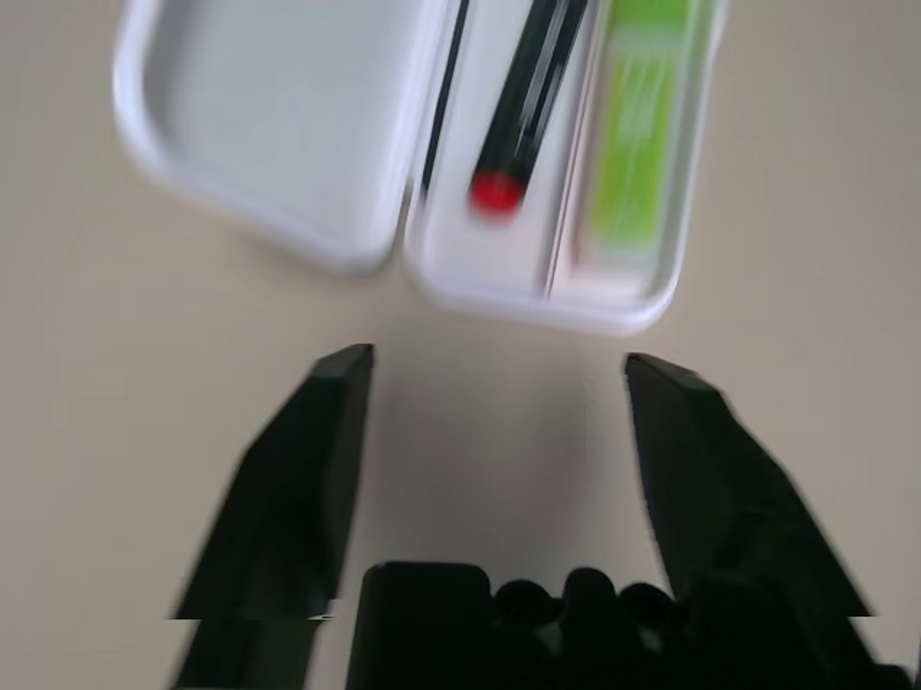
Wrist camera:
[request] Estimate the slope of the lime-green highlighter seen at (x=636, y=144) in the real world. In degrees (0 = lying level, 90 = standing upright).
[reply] 6°
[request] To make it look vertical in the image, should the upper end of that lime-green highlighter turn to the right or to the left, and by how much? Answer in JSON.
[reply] {"turn": "left", "degrees": 6}
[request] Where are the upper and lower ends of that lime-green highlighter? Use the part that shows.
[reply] (x=652, y=0) and (x=622, y=269)
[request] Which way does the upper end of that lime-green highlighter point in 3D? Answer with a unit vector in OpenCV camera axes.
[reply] x=0.12, y=-0.99, z=0.05
